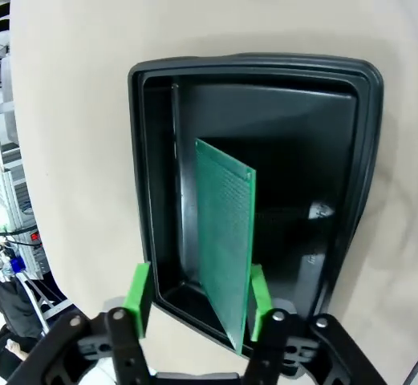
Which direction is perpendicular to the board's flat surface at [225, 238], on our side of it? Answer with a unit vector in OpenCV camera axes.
x=-0.93, y=0.14, z=-0.34
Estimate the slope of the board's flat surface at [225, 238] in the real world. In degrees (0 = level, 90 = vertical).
33°
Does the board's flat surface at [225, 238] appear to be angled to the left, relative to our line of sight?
yes
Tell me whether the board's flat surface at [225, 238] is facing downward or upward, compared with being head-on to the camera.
down
